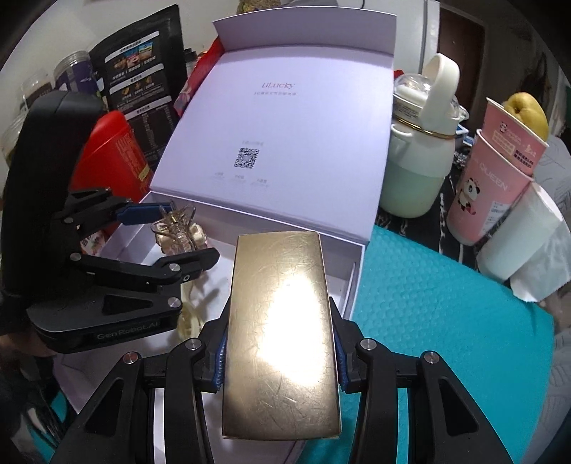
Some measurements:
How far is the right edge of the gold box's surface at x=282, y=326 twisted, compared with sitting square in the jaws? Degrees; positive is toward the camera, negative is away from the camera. 4
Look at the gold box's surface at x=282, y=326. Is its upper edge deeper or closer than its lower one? Deeper.
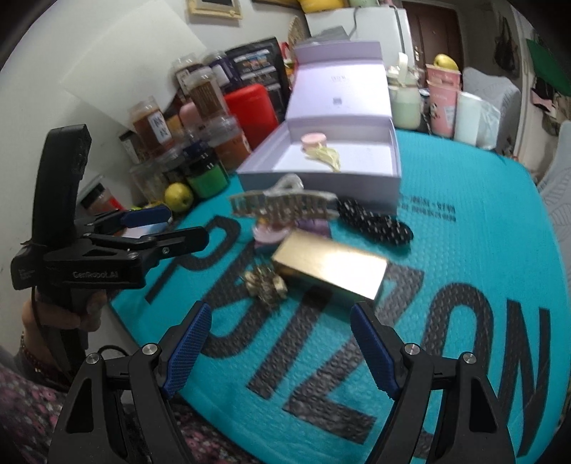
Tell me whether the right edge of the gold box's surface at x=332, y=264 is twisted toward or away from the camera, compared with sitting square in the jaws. Toward.
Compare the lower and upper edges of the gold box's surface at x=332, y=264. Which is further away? Upper.
